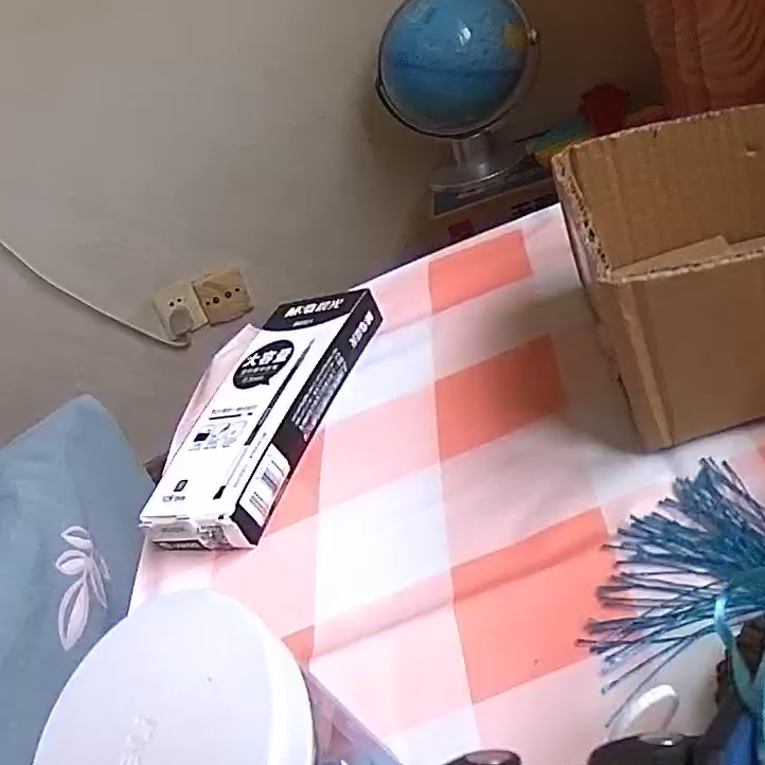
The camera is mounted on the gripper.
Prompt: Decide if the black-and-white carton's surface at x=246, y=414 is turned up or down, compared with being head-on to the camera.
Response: up

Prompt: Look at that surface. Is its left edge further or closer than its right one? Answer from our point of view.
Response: further

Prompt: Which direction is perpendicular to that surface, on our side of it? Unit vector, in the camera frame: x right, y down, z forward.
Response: [-0.39, -0.76, -0.51]

